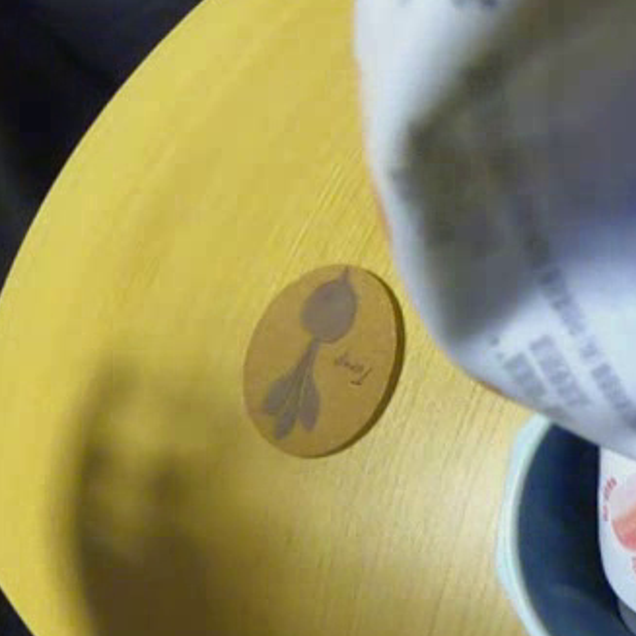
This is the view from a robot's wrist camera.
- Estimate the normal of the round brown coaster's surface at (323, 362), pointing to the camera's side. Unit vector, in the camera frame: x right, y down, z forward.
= (-0.61, -0.33, -0.72)
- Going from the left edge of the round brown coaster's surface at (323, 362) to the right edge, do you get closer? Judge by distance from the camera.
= yes
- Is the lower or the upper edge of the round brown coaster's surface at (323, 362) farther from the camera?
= upper
